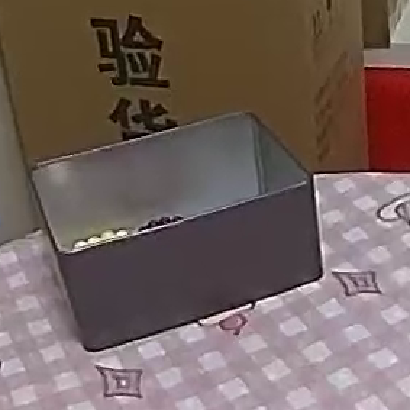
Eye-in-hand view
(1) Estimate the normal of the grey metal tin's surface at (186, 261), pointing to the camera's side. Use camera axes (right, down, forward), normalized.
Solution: x=0.34, y=0.48, z=-0.81
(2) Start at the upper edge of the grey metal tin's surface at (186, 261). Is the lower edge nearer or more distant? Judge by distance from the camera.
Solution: More distant
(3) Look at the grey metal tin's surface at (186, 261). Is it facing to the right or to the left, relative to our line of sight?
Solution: Right
